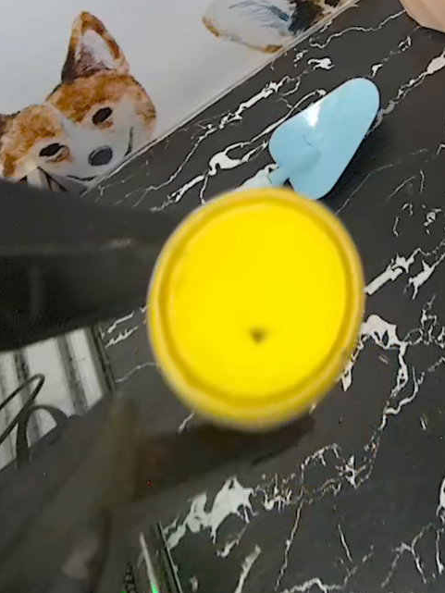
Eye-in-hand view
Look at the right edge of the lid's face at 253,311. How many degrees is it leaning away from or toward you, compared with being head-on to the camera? toward me by 7 degrees
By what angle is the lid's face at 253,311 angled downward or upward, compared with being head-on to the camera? upward by 9 degrees
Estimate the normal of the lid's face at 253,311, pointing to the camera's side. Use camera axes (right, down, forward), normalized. [-0.16, -0.18, -0.97]
